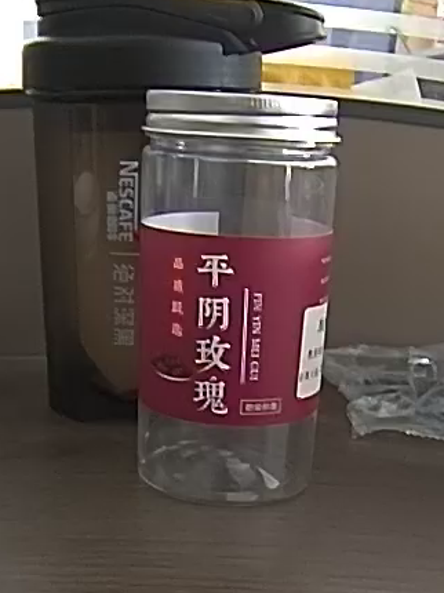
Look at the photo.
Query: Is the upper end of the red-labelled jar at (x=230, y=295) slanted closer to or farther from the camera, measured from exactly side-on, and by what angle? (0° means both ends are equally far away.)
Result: Closer to the camera by 7 deg.
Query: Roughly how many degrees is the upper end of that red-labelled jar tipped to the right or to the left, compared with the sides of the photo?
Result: To the right by 2 deg.
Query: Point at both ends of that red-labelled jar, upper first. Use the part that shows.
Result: (x=237, y=91) and (x=221, y=502)
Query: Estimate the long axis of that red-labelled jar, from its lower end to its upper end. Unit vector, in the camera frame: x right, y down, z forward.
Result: x=0.04, y=-0.99, z=-0.12
